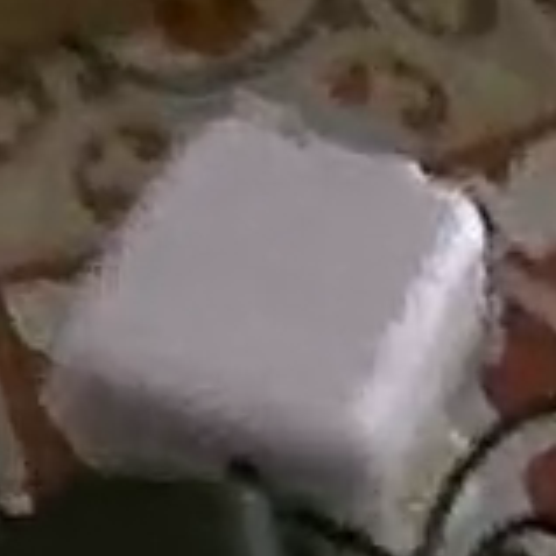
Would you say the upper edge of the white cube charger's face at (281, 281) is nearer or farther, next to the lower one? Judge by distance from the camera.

Farther

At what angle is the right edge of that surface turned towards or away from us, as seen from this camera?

4° towards

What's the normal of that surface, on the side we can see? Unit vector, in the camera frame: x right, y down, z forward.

[-0.05, -0.61, -0.79]

